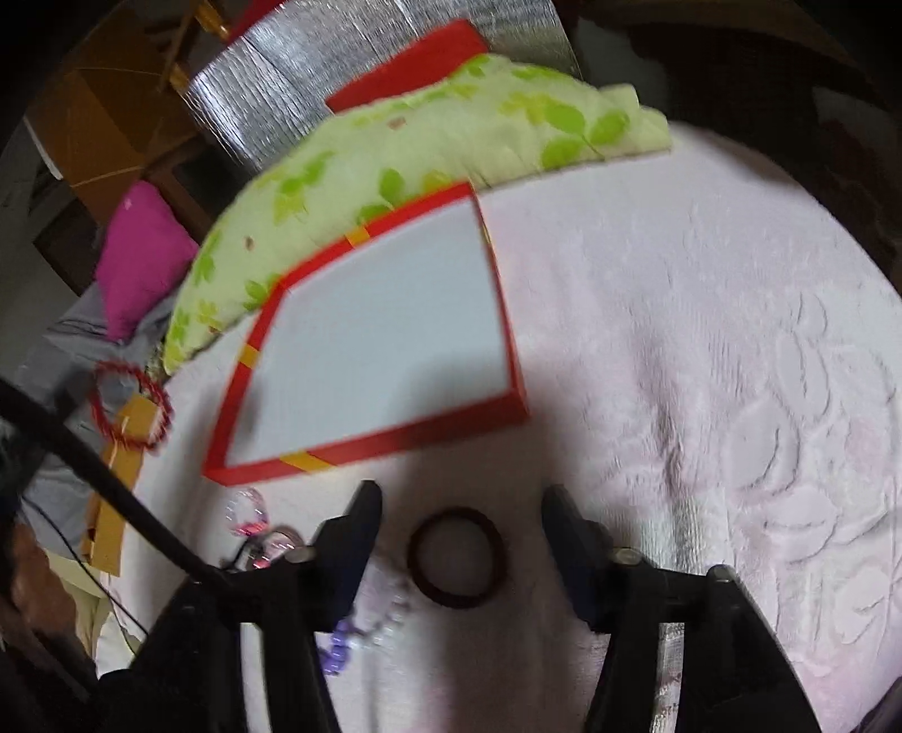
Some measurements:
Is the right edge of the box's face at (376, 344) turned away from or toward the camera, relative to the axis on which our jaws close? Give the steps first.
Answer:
Normal (right, down, forward): (-0.40, -0.56, -0.73)
Line between the fingertips: (1.00, 0.00, -0.01)
Result: Toward
